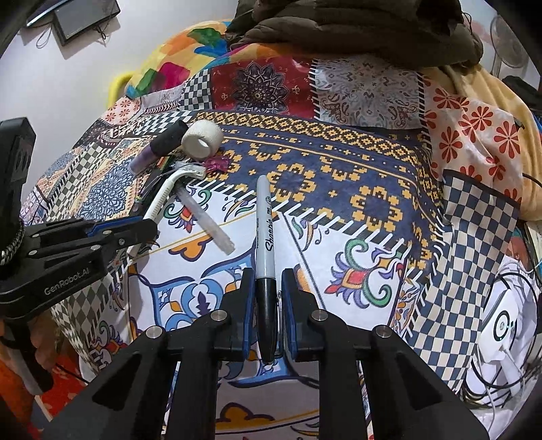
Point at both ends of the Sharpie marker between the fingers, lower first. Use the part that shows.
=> 267,363 and 263,175
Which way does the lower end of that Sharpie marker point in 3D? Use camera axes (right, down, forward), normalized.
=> [0.04, 0.77, -0.64]
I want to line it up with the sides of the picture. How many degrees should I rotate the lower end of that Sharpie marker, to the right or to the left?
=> Turn it 1° left.
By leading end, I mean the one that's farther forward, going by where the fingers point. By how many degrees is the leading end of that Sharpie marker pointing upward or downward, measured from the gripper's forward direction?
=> 36° up.
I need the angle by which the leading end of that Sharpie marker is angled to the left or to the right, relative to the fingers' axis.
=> 1° left.
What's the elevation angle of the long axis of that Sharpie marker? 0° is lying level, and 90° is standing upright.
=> 8°.
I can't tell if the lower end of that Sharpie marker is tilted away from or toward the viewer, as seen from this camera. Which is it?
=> Toward.
